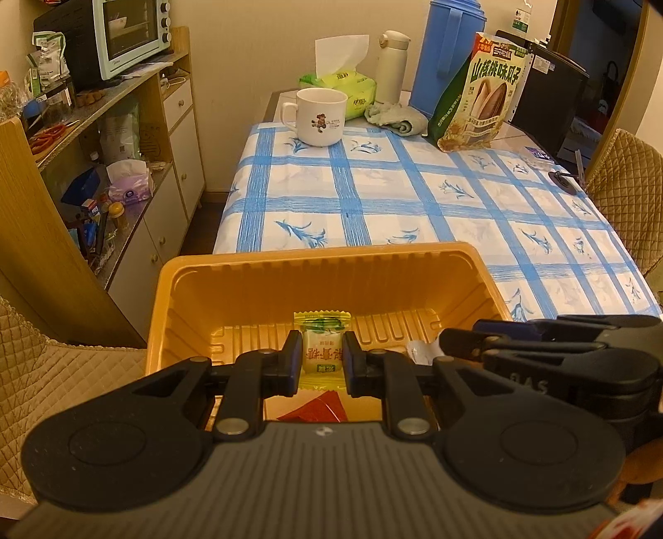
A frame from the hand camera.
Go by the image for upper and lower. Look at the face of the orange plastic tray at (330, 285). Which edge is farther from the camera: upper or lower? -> lower
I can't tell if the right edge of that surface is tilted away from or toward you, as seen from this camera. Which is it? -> away
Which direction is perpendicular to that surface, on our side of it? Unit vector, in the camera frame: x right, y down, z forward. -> (0.19, 0.56, -0.80)
